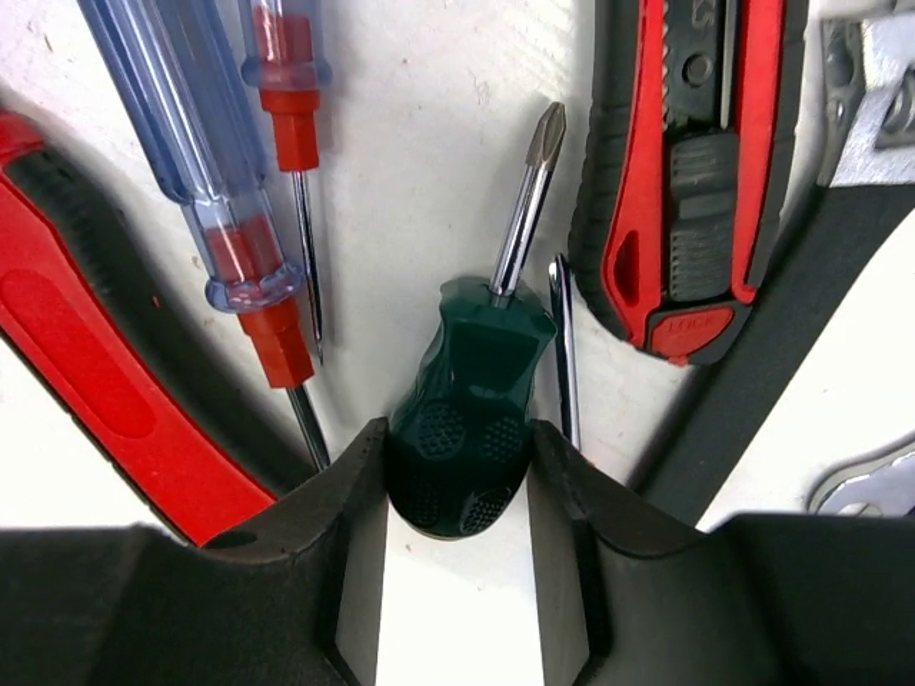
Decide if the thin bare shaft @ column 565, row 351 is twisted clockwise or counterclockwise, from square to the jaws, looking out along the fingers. Counterclockwise
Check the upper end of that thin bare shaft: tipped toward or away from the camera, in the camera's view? Toward
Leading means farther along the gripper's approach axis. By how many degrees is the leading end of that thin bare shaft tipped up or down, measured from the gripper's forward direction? 71 degrees up
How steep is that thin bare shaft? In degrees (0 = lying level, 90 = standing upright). 3 degrees
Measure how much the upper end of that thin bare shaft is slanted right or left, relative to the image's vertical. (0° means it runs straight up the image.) 4 degrees left
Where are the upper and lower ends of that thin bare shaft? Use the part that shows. column 558, row 253 and column 572, row 449
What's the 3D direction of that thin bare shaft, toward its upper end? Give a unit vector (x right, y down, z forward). [-0.15, -0.87, -0.47]
